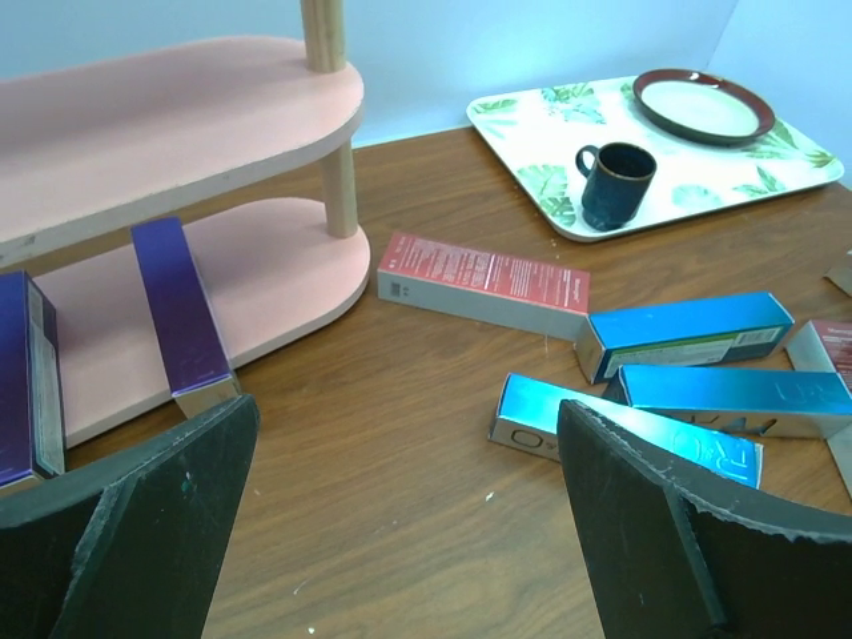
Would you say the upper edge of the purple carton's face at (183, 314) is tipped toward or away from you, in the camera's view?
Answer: away
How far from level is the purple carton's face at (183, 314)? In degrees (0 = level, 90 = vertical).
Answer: 0°
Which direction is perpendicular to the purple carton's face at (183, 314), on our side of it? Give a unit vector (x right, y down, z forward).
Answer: (0.05, -0.63, -0.78)
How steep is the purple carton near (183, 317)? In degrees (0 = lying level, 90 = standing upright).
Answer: 0°
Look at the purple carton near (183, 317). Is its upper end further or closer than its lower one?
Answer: further
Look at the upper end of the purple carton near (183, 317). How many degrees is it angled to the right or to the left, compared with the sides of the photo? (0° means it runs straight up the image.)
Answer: left by 17°
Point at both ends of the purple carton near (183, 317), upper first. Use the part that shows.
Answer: (154, 220) and (211, 410)
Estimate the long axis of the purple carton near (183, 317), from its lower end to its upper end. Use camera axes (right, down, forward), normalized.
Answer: (-0.46, -0.71, 0.54)
